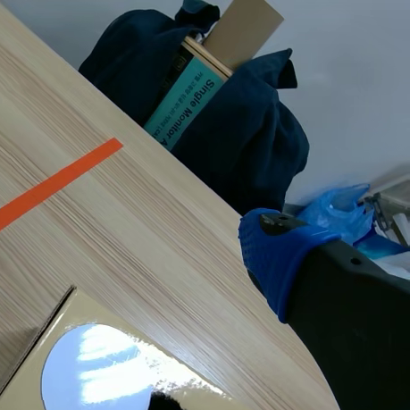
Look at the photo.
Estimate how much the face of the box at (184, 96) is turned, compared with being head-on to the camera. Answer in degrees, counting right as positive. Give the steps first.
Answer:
Normal (right, down, forward): [-0.22, 0.39, -0.89]
Result: -16
